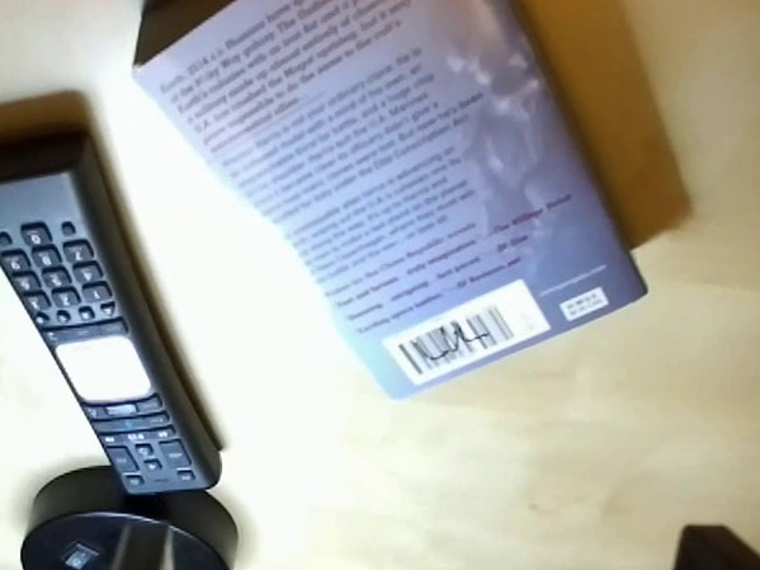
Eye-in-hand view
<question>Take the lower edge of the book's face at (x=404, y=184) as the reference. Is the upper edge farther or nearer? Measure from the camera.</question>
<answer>Nearer</answer>
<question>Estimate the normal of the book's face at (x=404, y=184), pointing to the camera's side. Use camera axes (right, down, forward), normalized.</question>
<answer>(0.07, 0.63, -0.78)</answer>
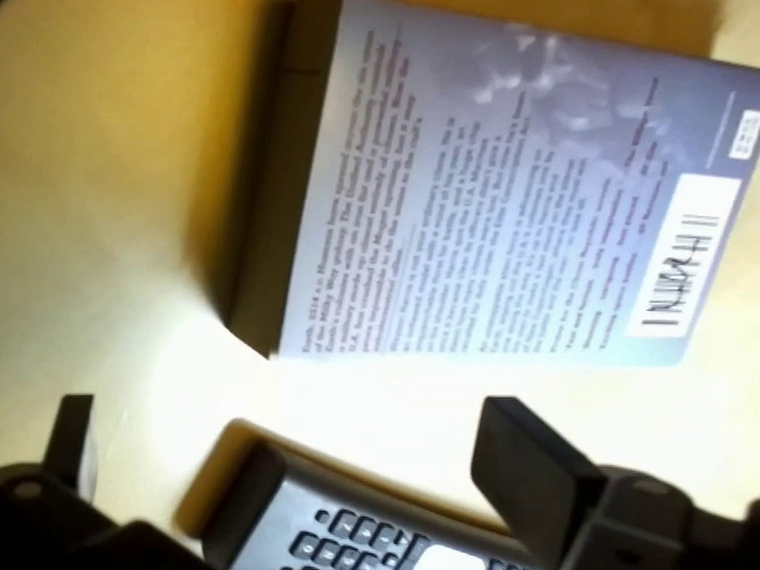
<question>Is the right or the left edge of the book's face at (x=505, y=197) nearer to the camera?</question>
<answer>Left</answer>
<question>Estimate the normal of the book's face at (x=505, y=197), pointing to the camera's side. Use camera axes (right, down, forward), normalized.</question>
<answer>(0.56, 0.25, -0.79)</answer>
